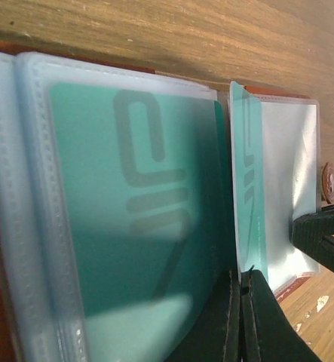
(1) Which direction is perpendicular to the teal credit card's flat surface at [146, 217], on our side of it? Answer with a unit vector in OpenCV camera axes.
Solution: (0.63, 0.06, -0.77)
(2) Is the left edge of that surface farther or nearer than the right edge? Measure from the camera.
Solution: Nearer
